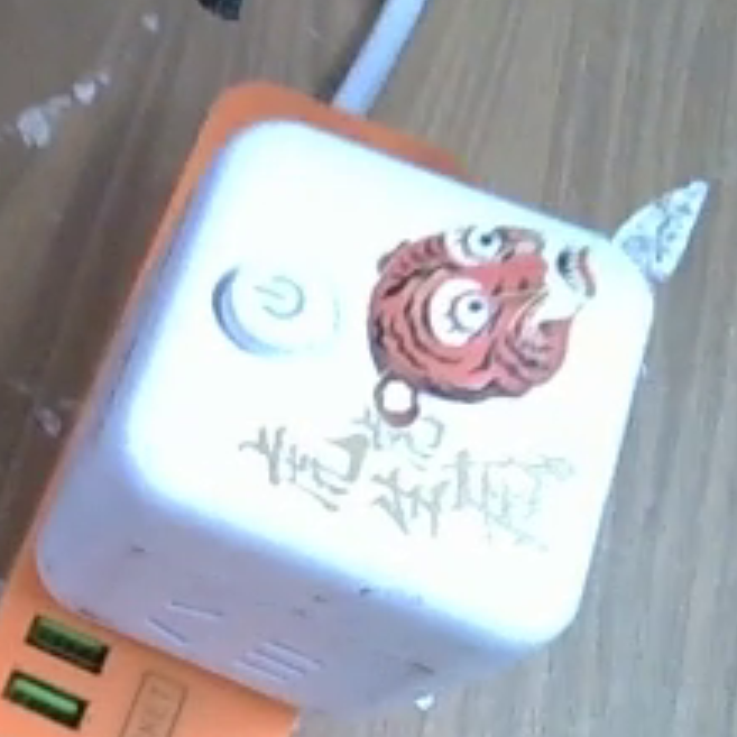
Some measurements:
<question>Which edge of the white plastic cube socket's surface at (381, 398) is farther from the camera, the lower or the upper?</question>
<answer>Upper</answer>
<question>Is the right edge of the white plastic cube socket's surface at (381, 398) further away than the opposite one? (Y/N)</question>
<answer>Y</answer>
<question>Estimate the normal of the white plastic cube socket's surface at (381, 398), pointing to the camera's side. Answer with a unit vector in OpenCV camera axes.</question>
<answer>[0.35, -0.41, -0.84]</answer>
